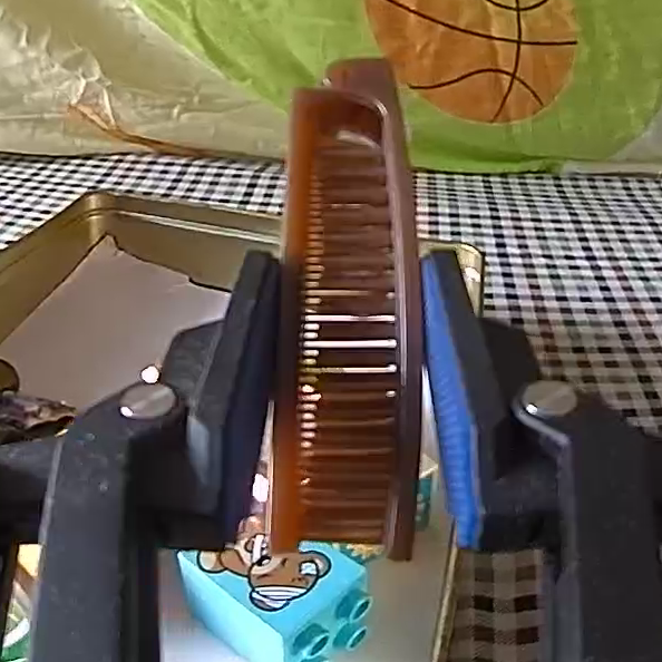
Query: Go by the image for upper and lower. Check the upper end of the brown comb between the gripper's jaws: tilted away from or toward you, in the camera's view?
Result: away
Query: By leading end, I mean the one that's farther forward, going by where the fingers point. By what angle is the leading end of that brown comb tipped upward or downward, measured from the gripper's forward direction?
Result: 41 degrees up
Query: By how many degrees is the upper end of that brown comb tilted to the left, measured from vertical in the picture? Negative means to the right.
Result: 0
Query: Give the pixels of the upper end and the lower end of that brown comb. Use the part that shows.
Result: column 352, row 58 and column 352, row 560
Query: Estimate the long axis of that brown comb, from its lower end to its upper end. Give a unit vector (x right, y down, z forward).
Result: (0.01, -0.97, 0.25)
